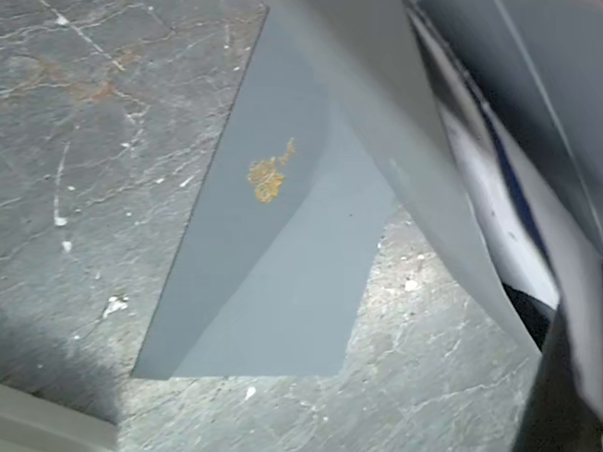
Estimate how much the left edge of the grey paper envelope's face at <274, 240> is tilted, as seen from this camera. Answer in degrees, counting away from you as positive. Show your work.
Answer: Normal (right, down, forward): [0.21, 0.30, -0.93]
Result: -11
